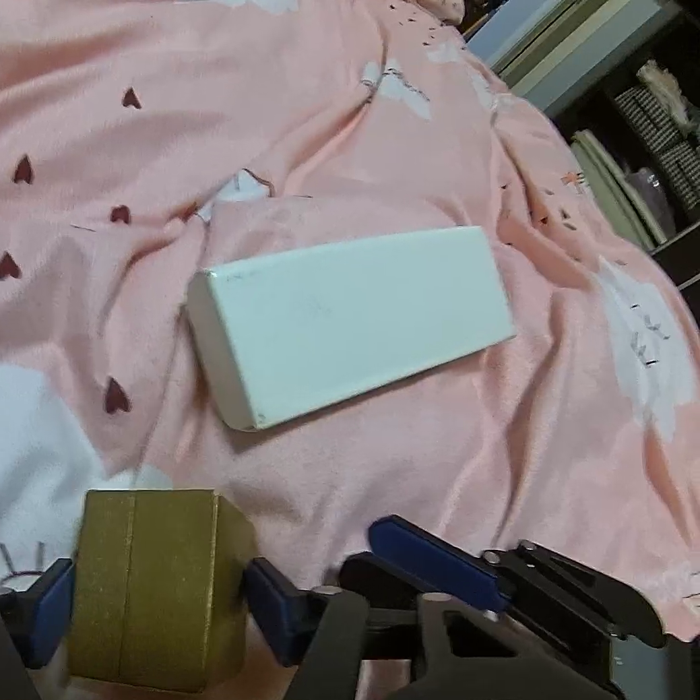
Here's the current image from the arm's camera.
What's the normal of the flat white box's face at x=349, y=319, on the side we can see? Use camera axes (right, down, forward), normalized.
x=0.53, y=-0.29, z=-0.80

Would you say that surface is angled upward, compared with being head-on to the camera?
yes

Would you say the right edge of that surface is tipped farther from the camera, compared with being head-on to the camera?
yes

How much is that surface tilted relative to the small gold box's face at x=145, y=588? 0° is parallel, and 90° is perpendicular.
31°

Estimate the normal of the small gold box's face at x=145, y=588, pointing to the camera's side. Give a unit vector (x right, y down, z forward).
x=0.05, y=-0.51, z=-0.86

